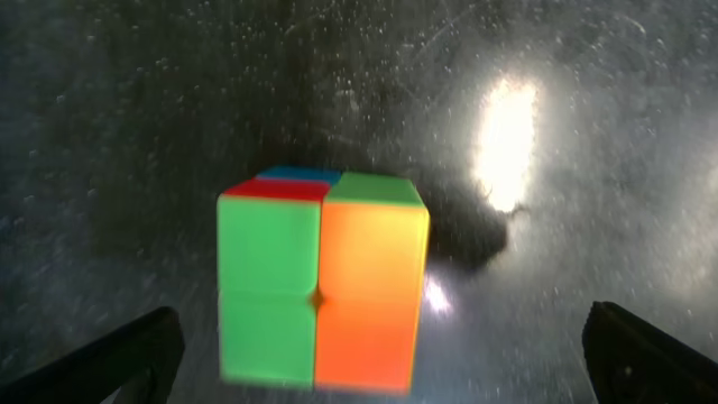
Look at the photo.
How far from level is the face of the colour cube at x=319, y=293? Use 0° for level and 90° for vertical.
1 degree
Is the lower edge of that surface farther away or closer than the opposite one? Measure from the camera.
farther away
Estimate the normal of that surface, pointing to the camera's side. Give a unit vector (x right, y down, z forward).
(-0.04, 0.18, -0.98)
